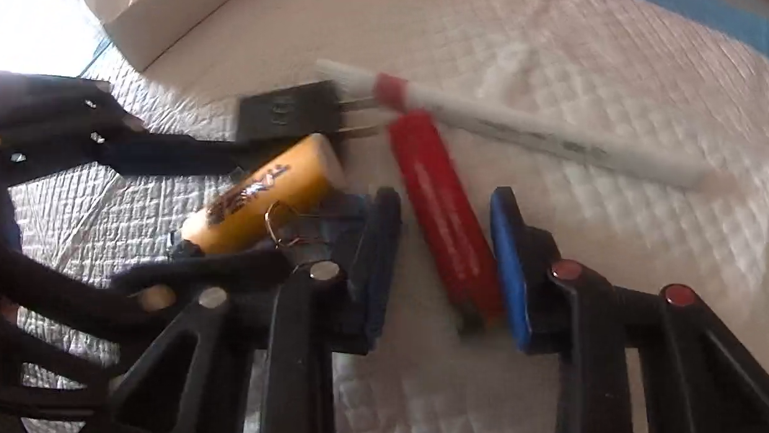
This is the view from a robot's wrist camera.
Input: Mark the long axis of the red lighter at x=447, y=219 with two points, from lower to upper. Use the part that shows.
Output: x=490, y=324 and x=405, y=113
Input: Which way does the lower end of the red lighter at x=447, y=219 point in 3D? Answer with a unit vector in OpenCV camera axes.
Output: x=0.27, y=0.89, z=-0.38
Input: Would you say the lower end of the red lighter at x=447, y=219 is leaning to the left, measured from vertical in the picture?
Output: No.
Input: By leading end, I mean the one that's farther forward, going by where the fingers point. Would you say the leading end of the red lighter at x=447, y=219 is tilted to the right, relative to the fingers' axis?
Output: No.
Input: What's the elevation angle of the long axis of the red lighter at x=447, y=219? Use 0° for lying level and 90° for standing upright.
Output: 1°.
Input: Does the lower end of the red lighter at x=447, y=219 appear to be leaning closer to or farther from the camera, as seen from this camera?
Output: Closer.
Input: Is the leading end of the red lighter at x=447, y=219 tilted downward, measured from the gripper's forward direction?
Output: No.
